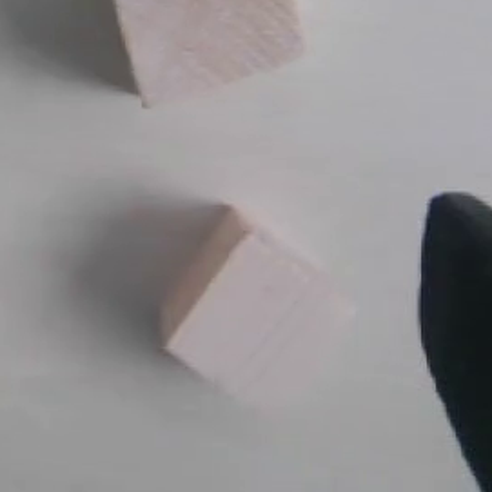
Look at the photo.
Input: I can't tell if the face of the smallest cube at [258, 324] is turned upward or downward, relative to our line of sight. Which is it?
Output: Down.
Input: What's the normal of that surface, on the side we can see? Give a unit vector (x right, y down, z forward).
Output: (0.12, 0.19, -0.98)
